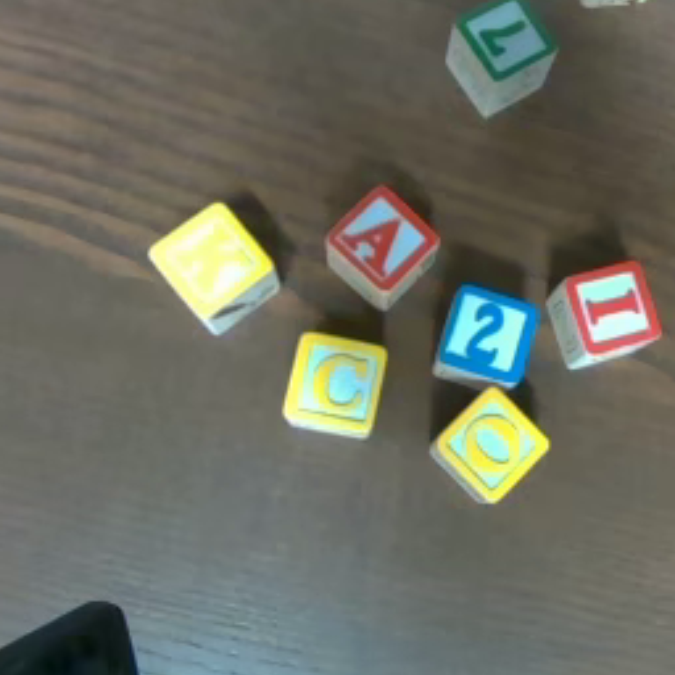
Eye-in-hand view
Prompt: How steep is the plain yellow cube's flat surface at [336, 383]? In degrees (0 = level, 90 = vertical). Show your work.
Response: Normal (right, down, forward): x=-0.02, y=-0.19, z=-0.98
Up: x=-0.02, y=-0.19, z=-0.98
Result: 0 degrees

